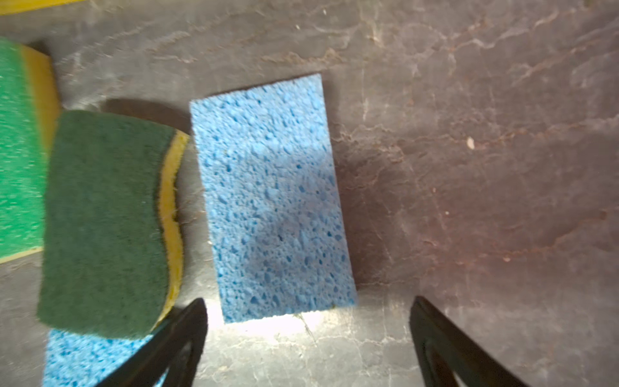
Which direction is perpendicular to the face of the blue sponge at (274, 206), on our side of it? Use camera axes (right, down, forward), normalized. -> [-0.04, 0.01, -1.00]
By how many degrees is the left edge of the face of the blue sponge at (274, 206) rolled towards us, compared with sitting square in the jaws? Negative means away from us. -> -4
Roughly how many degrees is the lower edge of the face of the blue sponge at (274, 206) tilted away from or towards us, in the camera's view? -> 4° away.
